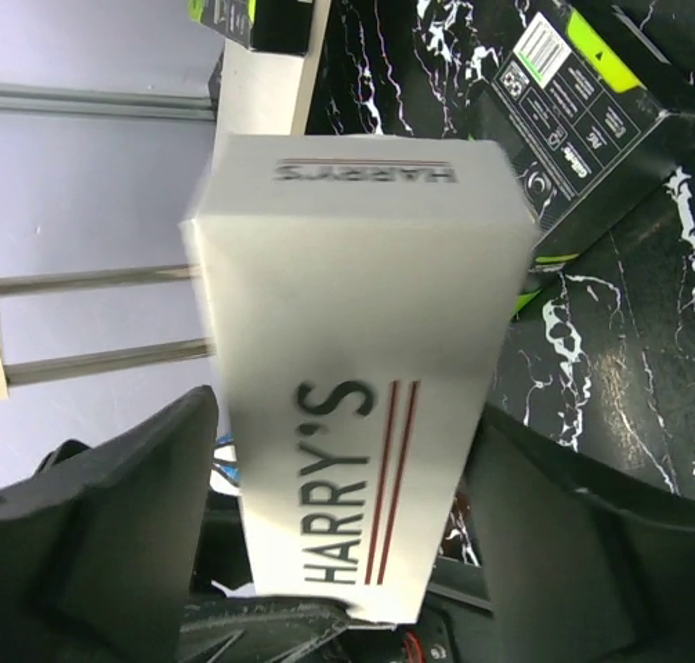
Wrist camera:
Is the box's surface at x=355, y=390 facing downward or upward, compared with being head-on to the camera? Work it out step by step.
Normal (right, down, forward): x=-0.01, y=0.66, z=-0.75
Result: Down

